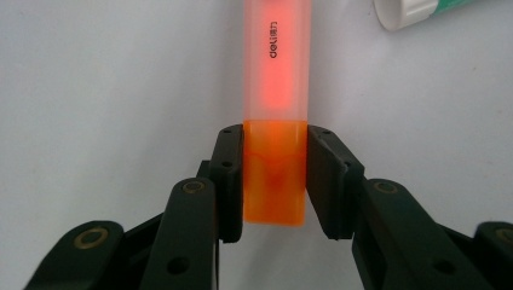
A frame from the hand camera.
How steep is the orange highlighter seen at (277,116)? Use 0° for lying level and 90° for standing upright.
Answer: 6°
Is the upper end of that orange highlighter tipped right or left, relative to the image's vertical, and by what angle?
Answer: right by 1°
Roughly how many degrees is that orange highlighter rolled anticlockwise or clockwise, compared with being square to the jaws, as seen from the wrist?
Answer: clockwise by 1°
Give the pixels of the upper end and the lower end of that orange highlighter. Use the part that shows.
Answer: (280,0) and (274,224)
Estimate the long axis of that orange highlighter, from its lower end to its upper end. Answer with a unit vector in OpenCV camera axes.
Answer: (0.01, -0.99, -0.15)
